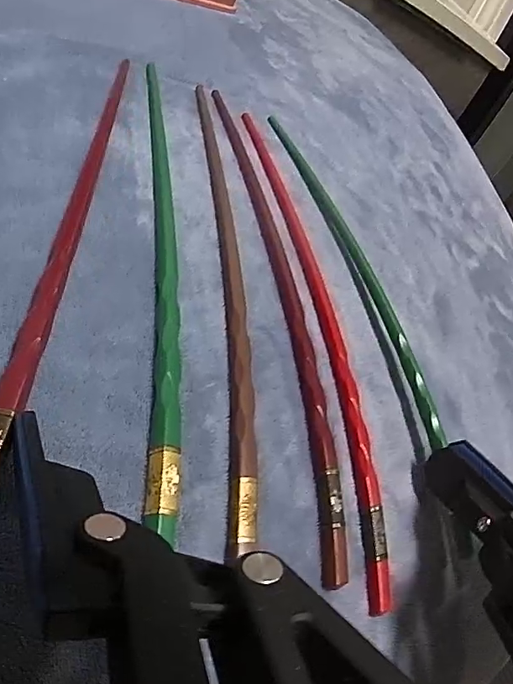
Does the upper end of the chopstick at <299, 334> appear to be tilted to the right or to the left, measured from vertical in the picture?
to the left
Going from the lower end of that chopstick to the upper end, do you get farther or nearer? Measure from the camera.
farther
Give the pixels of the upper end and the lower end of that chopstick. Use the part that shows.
<213, 91> and <336, 588>
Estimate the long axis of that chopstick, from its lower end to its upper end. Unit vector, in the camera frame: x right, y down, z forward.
x=-0.20, y=-0.88, z=0.43
